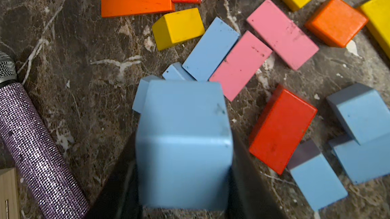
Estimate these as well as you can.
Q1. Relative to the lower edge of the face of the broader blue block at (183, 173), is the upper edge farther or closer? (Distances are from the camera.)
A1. Closer.

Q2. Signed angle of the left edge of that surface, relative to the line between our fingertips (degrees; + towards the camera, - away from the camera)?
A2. -2

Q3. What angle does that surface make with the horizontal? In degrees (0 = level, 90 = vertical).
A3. 27°.

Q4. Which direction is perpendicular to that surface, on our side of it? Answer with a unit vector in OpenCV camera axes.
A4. [0.02, 0.61, -0.80]

